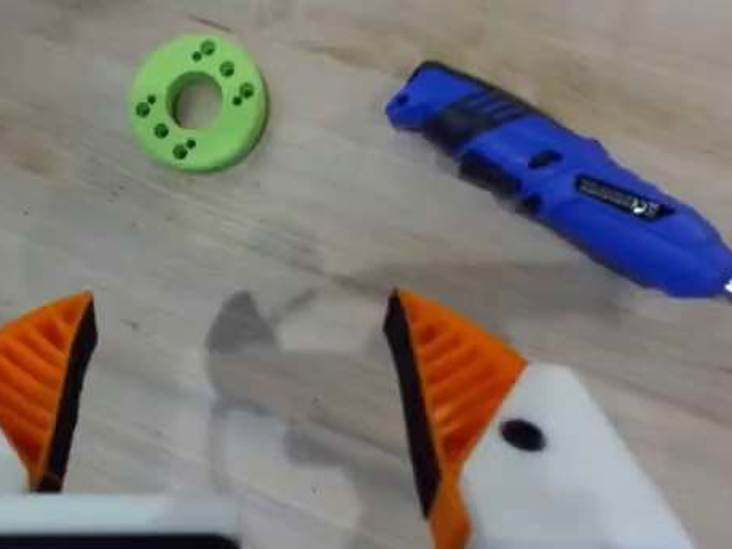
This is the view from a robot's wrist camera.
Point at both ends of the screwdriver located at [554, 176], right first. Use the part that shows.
[731, 295] and [406, 77]
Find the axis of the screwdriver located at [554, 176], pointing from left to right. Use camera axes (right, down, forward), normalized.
[0.77, 0.63, -0.10]
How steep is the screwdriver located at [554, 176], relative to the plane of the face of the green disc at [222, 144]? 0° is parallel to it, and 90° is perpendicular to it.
7°.
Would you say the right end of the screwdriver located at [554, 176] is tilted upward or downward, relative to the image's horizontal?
Downward.
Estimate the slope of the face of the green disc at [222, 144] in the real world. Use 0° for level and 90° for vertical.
1°.
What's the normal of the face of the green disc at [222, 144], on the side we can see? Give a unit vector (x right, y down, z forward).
[0.05, -0.03, -1.00]
